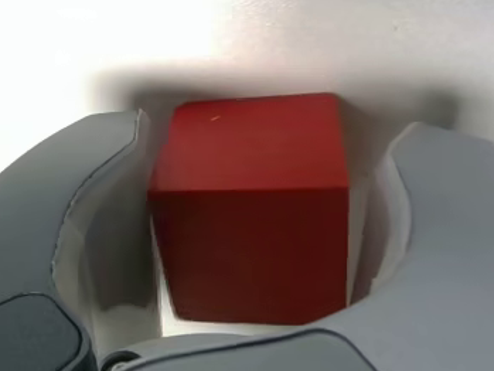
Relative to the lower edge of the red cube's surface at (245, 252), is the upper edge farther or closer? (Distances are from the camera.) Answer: closer
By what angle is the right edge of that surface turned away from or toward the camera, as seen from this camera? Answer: 3 degrees toward the camera
